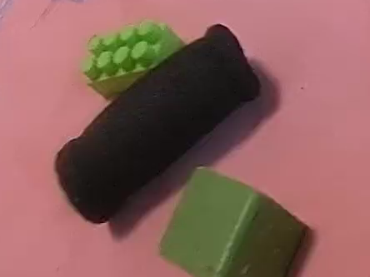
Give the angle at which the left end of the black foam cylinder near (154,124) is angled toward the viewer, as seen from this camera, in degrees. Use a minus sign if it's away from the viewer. -13
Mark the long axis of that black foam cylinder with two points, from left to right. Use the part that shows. (73,205) and (243,49)
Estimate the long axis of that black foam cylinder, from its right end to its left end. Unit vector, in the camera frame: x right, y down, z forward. x=-0.77, y=0.62, z=0.18
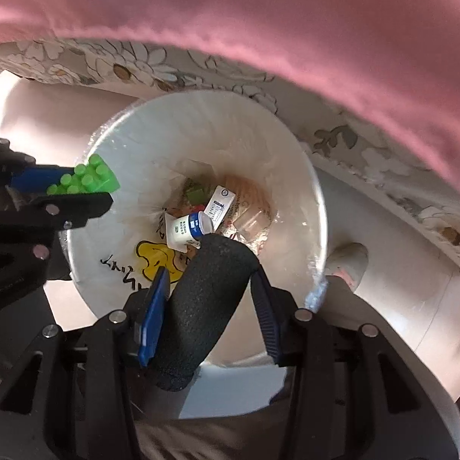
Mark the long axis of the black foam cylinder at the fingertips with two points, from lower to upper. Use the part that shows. (160,388) and (233,239)
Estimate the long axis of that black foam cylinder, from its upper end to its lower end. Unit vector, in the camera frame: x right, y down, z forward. x=-0.40, y=0.89, z=-0.22
